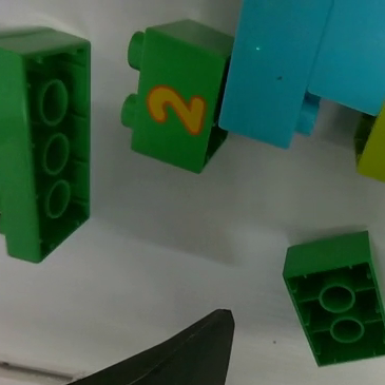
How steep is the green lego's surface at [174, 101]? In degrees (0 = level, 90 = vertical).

2 degrees.

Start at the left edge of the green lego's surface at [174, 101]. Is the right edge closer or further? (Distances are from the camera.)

Closer.

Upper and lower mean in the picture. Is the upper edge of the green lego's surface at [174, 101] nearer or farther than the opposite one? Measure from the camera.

Nearer.

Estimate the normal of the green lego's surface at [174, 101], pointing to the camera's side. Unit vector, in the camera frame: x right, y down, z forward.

x=-0.32, y=0.40, z=-0.86

